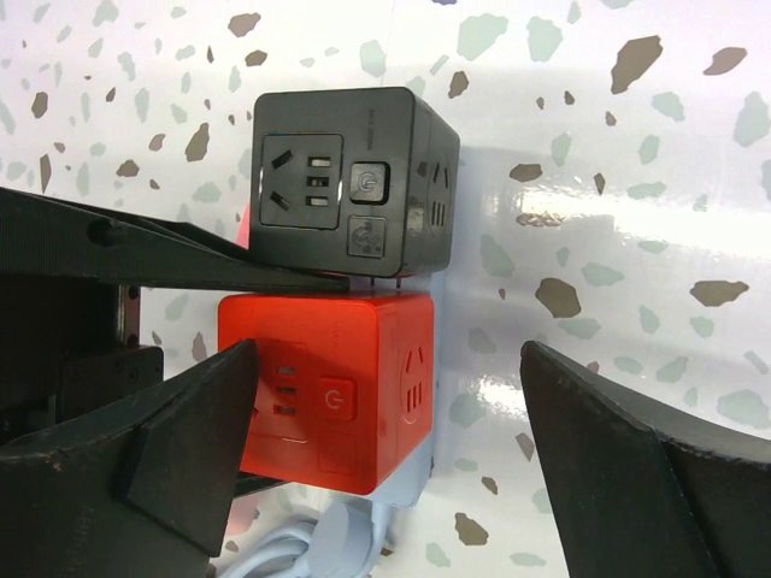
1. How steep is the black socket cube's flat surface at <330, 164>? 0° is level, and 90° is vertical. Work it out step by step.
Normal (right, down, forward): [-0.38, 0.09, -0.92]
Up: [-0.37, 0.10, -0.92]
Result: 1°
